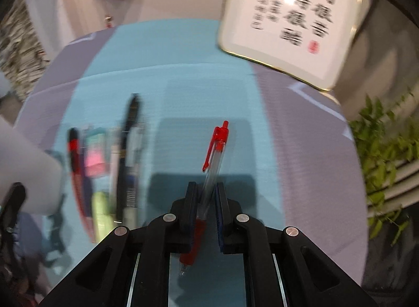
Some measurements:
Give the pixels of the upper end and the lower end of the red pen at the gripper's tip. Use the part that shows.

(222, 120) and (187, 276)

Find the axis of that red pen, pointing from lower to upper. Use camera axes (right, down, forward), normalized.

x=0.21, y=-0.92, z=0.32

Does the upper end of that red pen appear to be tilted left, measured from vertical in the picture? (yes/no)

no

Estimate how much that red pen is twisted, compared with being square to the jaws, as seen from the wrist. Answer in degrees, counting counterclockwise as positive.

-15

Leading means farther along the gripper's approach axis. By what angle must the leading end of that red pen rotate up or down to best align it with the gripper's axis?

turn it down by 53°

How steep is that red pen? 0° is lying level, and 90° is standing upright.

3°

